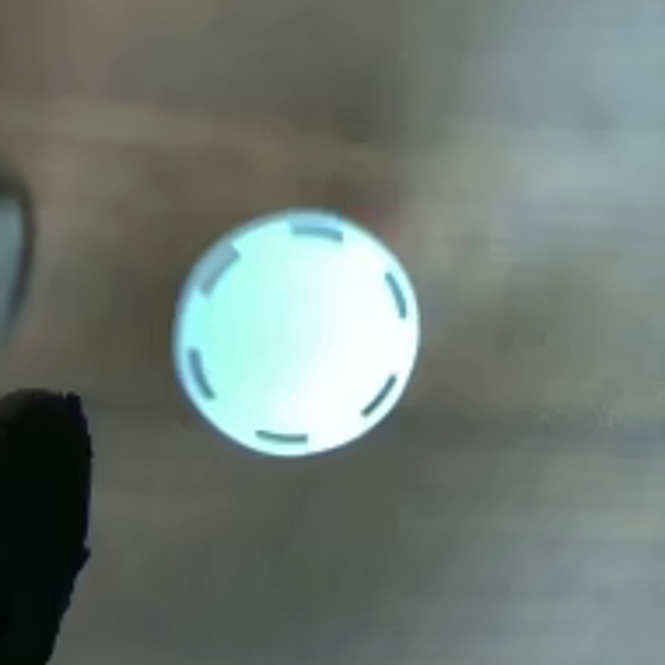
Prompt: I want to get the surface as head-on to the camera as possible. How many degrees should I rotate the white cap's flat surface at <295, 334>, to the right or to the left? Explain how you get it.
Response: Normal (right, down, forward): (-0.05, 0.17, -0.98)
Result: Turn it to the right by 5 degrees.

